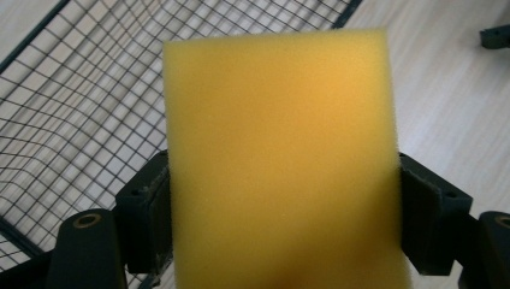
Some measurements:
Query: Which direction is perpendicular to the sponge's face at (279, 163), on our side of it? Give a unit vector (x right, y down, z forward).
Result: (0.02, -0.03, -1.00)
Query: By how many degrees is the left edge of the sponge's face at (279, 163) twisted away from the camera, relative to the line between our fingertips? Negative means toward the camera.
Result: -1
